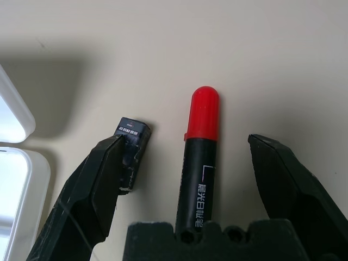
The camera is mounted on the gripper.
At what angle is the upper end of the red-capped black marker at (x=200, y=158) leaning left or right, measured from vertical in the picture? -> Right by 4°.
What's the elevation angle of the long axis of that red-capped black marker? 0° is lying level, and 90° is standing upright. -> 3°.
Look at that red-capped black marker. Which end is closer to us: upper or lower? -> Lower.
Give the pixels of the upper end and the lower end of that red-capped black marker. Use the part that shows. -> (x=205, y=86) and (x=194, y=236)
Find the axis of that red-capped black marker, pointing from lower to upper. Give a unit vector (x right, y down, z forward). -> (0.11, -0.95, 0.29)
